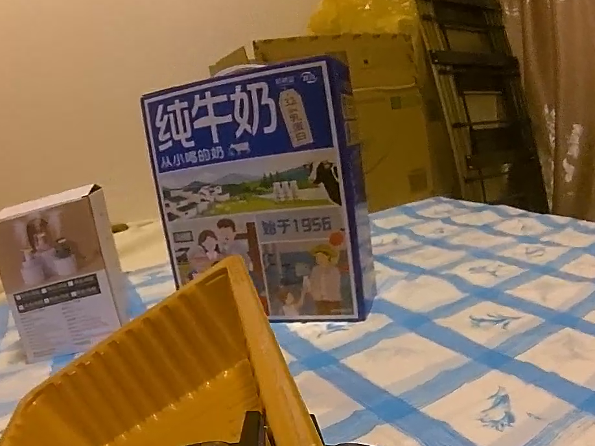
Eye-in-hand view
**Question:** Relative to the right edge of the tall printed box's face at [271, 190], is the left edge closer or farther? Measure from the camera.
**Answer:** farther

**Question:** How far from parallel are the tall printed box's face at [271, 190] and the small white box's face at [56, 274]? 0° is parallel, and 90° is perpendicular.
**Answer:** 32 degrees

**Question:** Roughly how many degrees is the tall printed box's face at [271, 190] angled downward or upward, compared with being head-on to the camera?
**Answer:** 9 degrees downward

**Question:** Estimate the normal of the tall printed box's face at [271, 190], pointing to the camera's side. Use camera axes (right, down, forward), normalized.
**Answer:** x=-0.29, y=0.21, z=-0.94

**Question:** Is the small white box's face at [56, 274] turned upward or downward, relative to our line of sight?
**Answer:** downward

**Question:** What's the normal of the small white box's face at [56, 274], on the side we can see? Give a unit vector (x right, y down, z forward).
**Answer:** x=0.25, y=0.12, z=-0.96

